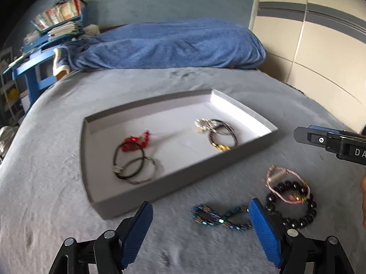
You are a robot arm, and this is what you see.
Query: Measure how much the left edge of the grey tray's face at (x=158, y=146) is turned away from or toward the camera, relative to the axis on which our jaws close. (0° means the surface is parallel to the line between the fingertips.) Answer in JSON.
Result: {"direction": "toward", "degrees": 6}
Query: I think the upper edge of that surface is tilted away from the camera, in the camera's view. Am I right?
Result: Yes
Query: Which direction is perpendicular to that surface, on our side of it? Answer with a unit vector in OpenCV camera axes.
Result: (0.05, -0.80, -0.59)
